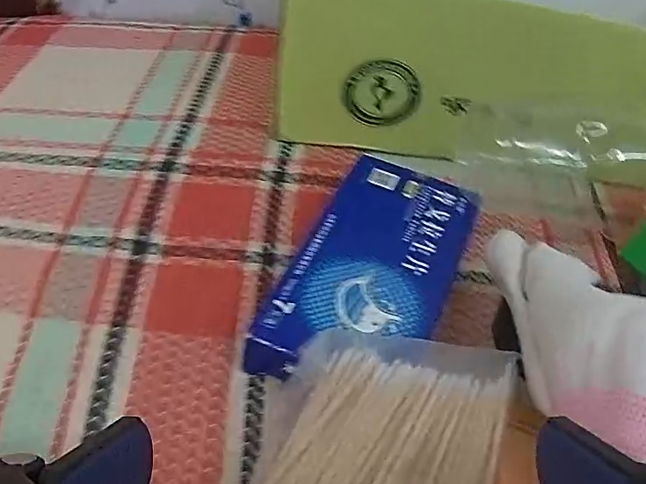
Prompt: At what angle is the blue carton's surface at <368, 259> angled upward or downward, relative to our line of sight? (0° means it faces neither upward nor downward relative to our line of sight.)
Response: Up by 44°

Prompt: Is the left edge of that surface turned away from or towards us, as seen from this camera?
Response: Towards

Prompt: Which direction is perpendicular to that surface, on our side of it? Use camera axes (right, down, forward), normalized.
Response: [0.11, -0.70, -0.70]

